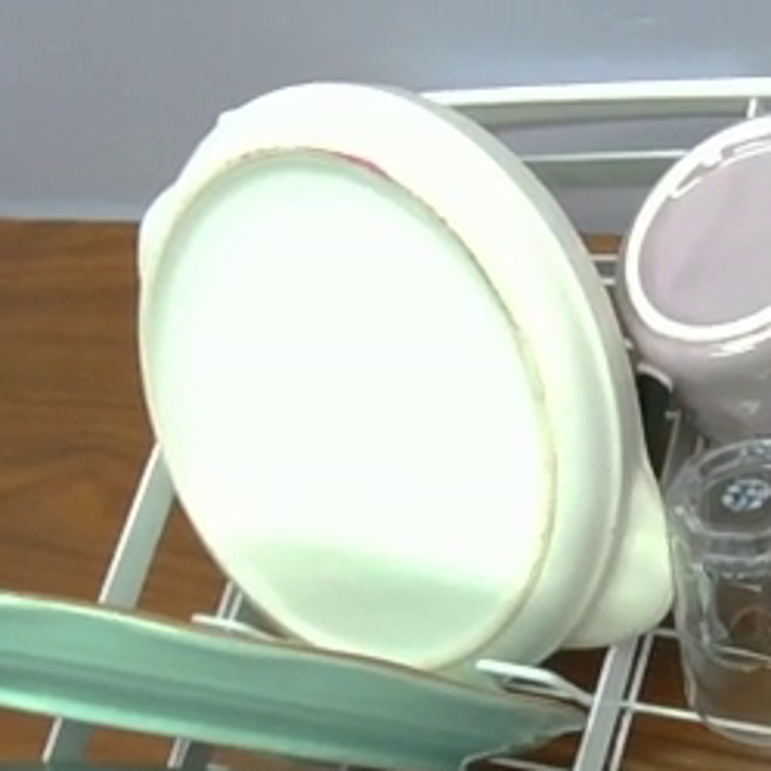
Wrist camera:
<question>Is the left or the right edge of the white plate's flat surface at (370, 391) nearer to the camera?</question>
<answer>The right edge</answer>
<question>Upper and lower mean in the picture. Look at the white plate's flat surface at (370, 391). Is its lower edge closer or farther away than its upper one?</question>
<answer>Farther away</answer>
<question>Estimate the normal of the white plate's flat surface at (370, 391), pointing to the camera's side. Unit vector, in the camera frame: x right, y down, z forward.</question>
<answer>(-0.64, 0.21, -0.74)</answer>
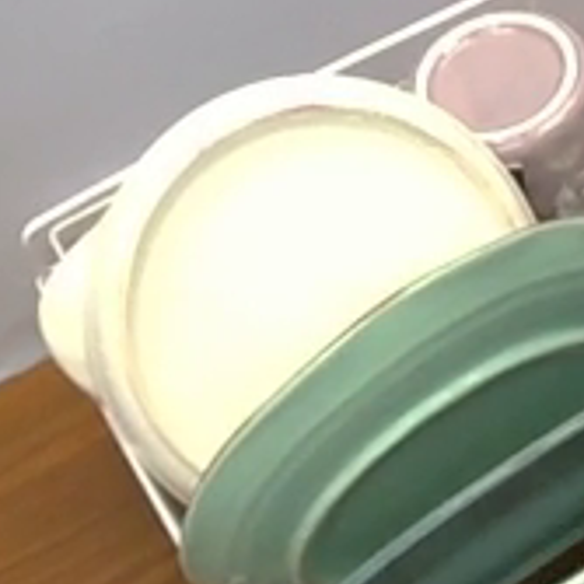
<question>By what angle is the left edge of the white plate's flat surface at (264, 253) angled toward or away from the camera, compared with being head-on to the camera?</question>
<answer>Toward the camera by 5 deg</answer>
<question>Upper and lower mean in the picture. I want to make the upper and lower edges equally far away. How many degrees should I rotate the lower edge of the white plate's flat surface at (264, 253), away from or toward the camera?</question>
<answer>Turn it away from the camera by 2 deg</answer>
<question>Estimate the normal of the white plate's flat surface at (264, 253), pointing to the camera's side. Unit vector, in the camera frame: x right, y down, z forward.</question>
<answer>(0.11, -0.01, -0.99)</answer>
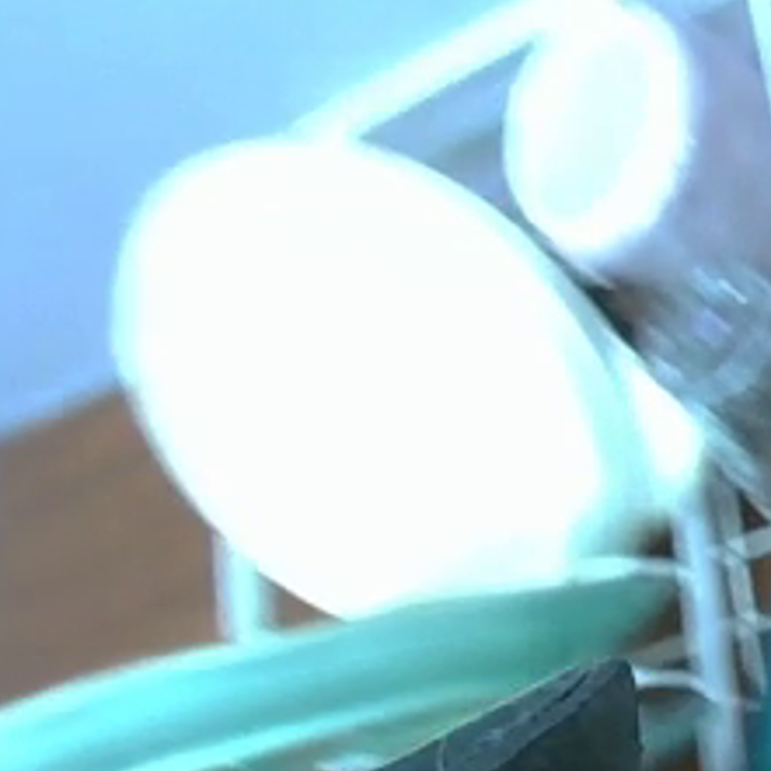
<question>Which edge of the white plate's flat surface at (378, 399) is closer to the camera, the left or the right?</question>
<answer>The right edge</answer>
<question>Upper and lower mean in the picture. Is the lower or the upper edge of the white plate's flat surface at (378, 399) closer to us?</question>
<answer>The upper edge</answer>
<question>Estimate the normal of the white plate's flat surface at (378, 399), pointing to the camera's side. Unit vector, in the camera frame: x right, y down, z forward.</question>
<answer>(-0.57, 0.42, -0.70)</answer>
